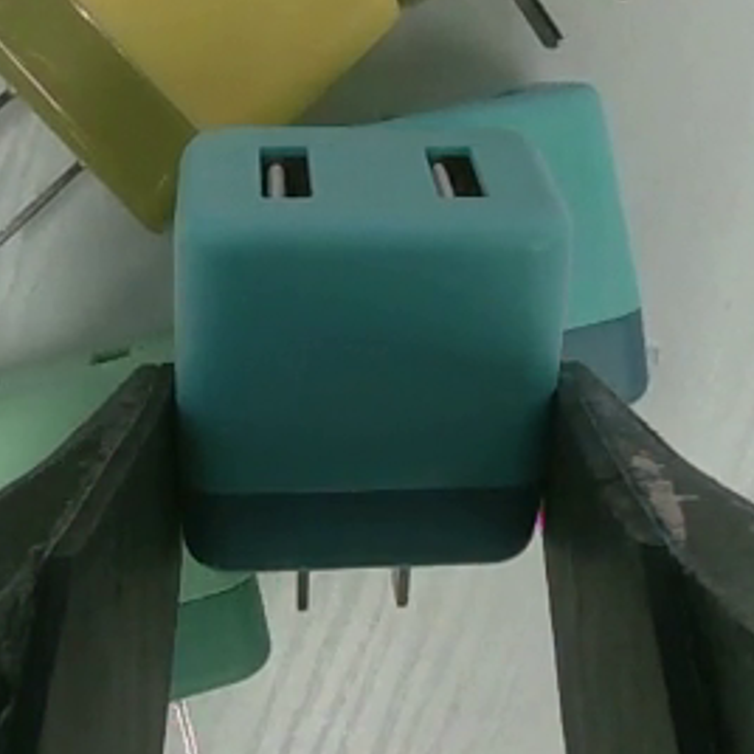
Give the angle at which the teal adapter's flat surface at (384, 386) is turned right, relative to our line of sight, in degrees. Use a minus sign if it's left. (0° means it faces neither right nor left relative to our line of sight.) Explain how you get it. Normal (right, down, forward): [0.07, 0.49, -0.87]
Result: 5
